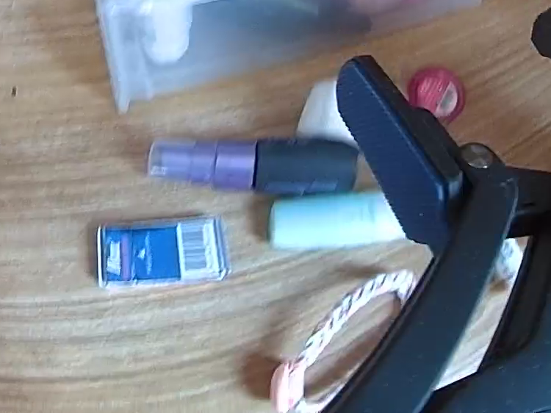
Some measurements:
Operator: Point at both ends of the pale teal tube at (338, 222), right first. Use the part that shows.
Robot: (407, 213) and (268, 227)
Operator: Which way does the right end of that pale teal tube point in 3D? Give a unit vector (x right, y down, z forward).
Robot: x=0.99, y=0.00, z=0.16
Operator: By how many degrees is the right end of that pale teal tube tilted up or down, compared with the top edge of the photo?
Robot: Up by 6°
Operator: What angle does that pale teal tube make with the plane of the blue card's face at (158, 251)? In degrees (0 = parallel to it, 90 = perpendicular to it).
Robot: 1°
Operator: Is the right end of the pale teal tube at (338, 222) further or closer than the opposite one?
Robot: Further
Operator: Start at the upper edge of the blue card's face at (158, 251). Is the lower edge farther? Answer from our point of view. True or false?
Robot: False
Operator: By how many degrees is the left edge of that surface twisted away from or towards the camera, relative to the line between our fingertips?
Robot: Away from the camera by 4°
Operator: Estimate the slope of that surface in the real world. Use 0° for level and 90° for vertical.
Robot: 1°
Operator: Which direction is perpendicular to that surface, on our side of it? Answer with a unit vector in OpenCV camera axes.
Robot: x=0.17, y=-0.30, z=-0.94
